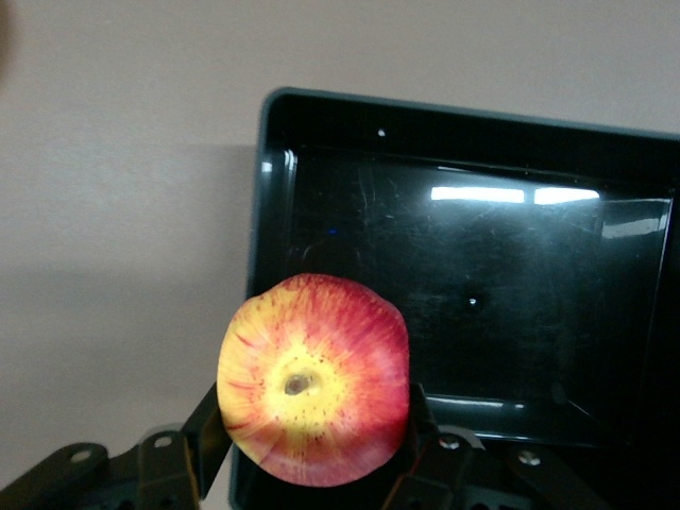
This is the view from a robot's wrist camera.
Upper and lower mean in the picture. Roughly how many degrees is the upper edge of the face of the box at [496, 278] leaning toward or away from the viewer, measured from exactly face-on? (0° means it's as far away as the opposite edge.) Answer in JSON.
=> {"direction": "toward", "degrees": 8}
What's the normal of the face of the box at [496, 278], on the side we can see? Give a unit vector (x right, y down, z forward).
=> x=0.02, y=0.07, z=-1.00
